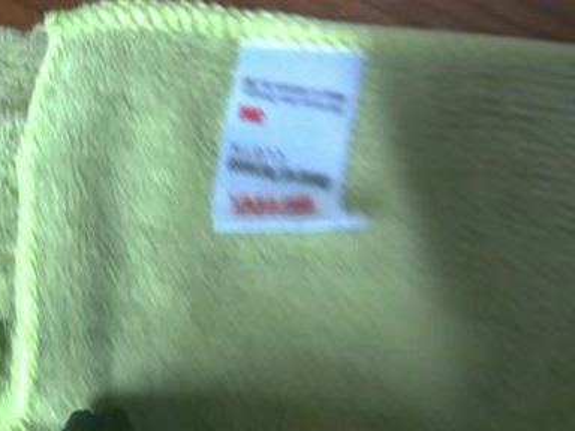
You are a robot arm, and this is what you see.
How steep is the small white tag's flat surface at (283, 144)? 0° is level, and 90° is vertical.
3°.
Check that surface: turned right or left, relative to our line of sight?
Right.
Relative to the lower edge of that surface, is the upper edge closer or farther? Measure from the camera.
Farther.
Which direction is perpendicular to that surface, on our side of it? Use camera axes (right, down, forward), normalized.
x=0.23, y=-0.22, z=-0.95
